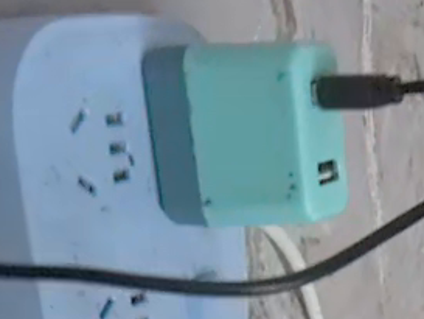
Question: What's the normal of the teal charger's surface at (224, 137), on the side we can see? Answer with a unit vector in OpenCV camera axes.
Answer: [-0.52, 0.11, -0.85]

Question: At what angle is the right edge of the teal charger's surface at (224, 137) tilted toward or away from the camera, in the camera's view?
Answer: toward by 31°

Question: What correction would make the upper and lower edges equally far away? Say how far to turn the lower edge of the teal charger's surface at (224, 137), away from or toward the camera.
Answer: turn it toward the camera by 6°

